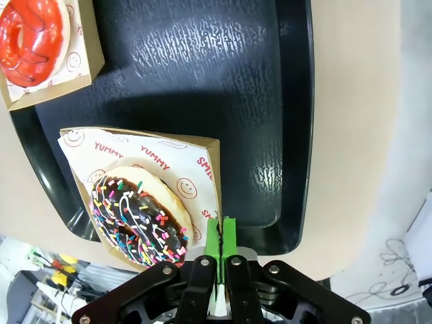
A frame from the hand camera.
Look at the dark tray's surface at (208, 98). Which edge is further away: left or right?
the left edge

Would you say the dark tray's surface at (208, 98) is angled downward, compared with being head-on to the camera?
yes

